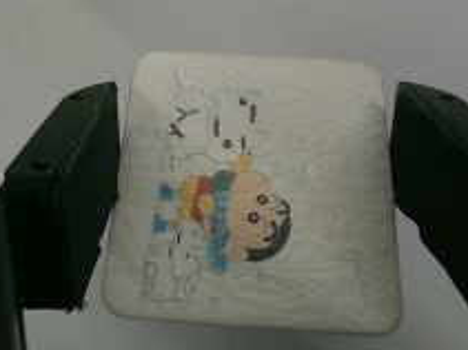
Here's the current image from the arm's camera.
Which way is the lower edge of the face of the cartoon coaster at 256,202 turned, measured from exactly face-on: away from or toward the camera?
Toward the camera.
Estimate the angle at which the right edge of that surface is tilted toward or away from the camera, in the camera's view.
Away from the camera by 4 degrees.
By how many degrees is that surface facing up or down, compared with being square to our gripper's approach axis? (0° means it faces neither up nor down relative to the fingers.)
Up by 43 degrees.
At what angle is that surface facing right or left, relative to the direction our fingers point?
Left by 2 degrees.
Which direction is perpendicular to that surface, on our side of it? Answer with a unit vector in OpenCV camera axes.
[0.02, -0.27, -0.96]
